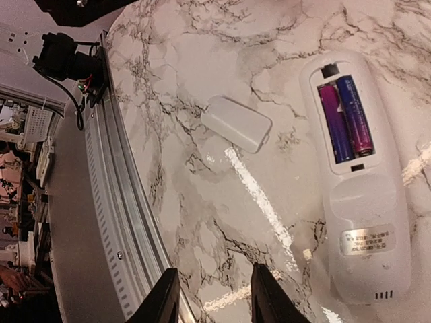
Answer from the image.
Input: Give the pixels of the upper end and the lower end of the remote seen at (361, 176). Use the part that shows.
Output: (326, 53) and (369, 304)
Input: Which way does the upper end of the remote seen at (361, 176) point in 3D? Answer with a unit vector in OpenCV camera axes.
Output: [-0.04, -0.96, 0.29]
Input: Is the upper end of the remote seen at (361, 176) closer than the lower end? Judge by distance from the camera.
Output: No.
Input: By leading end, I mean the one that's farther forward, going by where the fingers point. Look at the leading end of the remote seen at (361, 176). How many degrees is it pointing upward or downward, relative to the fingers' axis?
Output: Upward by 46 degrees.
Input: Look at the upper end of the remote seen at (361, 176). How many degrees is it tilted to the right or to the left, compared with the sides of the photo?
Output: To the left by 10 degrees.
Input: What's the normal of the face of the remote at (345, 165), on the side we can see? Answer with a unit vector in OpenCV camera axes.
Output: [-0.63, -0.19, -0.75]
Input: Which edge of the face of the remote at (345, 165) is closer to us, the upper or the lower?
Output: The lower edge.
